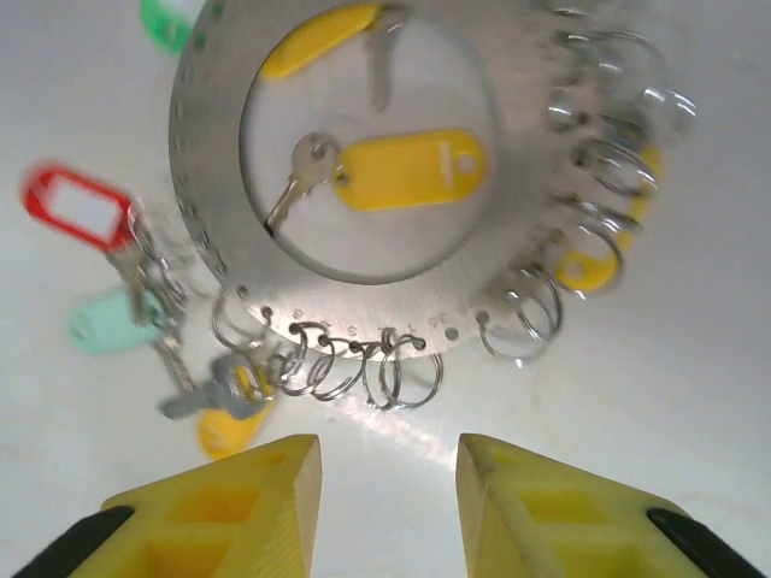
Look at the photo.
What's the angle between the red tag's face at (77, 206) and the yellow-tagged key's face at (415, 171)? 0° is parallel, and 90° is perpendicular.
3 degrees.

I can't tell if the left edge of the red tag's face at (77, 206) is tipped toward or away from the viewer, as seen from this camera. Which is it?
Away.

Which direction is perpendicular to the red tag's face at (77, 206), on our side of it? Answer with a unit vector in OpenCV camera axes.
(-0.19, 0.18, -0.96)

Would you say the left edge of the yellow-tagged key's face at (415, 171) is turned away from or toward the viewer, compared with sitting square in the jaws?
Away.

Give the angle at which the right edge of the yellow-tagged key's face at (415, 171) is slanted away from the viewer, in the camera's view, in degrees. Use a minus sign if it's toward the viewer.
-5

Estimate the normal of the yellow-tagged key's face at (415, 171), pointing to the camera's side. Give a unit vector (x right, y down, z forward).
(-0.15, 0.16, -0.98)

